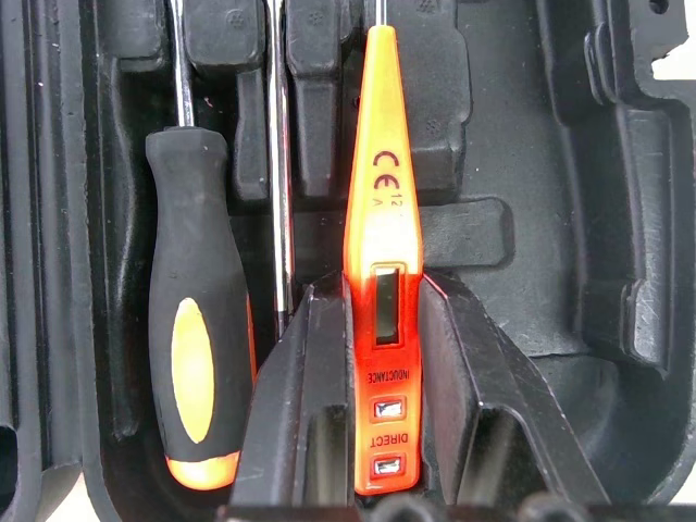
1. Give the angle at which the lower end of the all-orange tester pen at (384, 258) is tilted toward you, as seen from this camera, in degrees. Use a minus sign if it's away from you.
-6
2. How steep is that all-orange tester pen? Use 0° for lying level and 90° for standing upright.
5°
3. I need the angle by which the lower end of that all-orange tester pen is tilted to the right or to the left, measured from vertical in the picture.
2° right
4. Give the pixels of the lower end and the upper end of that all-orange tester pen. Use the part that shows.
(391, 495) and (376, 20)
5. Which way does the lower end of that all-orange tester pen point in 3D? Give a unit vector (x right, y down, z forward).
x=0.04, y=1.00, z=0.08
